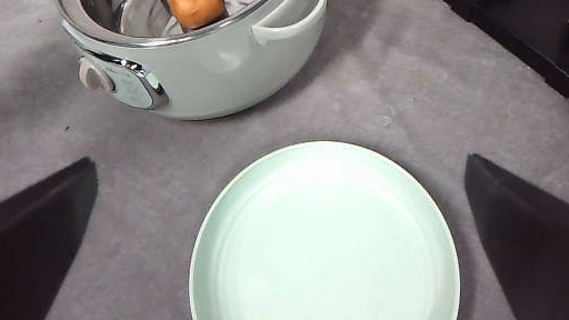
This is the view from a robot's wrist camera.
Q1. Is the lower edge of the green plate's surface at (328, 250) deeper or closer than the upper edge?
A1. Closer.

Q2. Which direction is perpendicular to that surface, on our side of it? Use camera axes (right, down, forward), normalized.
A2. x=-0.17, y=-0.39, z=-0.90

